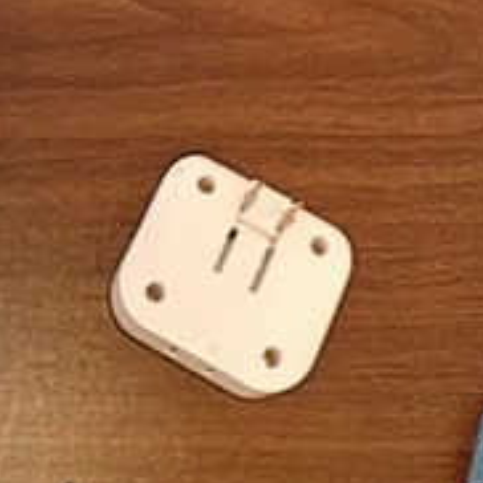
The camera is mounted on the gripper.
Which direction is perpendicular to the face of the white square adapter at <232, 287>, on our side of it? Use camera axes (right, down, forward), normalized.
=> (0.30, -0.28, -0.91)
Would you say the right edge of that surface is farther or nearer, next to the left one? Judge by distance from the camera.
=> Farther
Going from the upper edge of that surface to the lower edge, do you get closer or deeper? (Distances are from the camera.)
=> Closer
